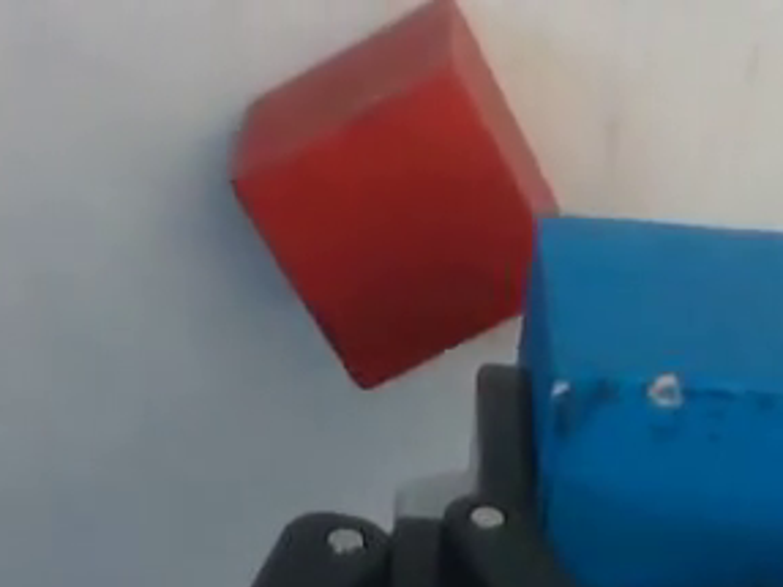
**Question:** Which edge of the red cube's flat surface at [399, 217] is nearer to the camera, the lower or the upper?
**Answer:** upper

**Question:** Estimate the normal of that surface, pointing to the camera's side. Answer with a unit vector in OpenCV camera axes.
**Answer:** (-0.06, 0.40, -0.91)

